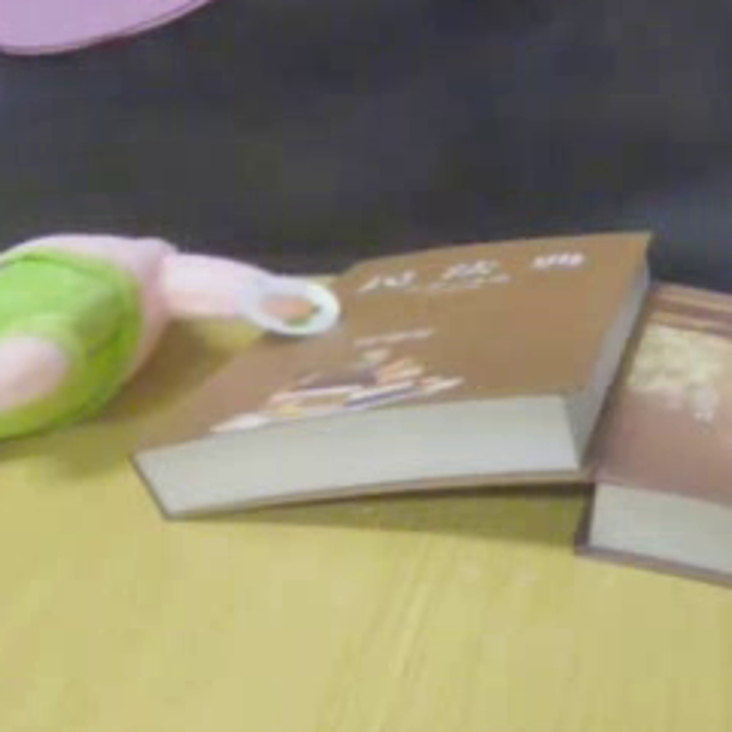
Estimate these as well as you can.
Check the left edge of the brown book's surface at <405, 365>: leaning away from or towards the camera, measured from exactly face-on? Away from the camera
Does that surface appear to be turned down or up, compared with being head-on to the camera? Up
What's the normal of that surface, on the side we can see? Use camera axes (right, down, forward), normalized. (-0.27, -0.90, -0.34)
